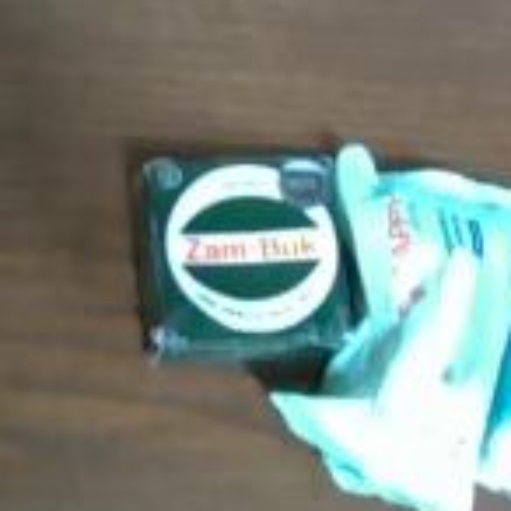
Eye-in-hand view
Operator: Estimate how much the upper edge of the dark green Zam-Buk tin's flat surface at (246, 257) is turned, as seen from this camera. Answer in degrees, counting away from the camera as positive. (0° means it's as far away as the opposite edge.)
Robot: 20
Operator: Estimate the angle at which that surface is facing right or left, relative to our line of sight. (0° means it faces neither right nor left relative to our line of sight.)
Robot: right by 15°
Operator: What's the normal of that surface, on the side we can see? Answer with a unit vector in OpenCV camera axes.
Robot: (0.26, -0.33, -0.91)
